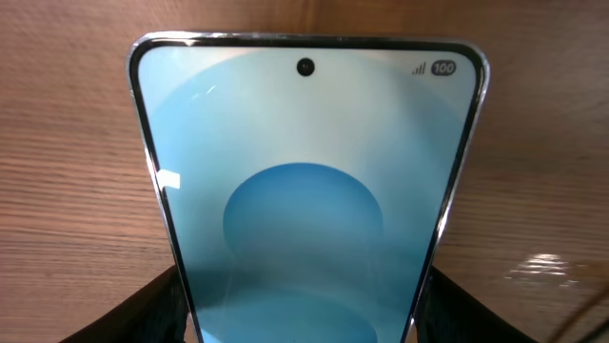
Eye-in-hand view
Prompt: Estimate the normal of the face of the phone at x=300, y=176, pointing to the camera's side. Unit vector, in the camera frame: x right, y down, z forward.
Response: [0.00, 0.45, -0.89]

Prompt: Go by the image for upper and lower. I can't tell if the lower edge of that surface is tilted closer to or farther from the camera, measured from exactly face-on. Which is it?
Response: farther from the camera

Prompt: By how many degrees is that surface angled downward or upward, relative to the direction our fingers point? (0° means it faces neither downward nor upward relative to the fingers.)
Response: 1° downward

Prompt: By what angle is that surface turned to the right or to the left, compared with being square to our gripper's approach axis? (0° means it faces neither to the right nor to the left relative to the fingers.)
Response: 0°

